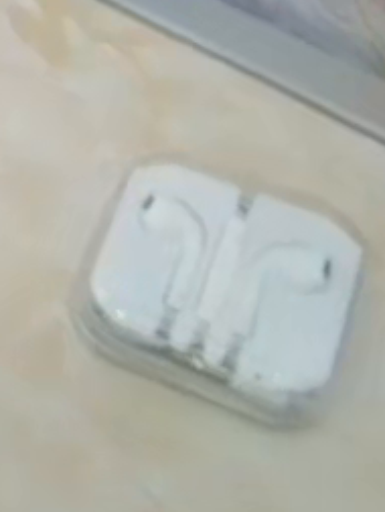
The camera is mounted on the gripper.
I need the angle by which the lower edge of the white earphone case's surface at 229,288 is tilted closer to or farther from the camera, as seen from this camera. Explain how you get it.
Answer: Normal (right, down, forward): [0.18, -0.59, -0.79]
Result: Closer by 36°
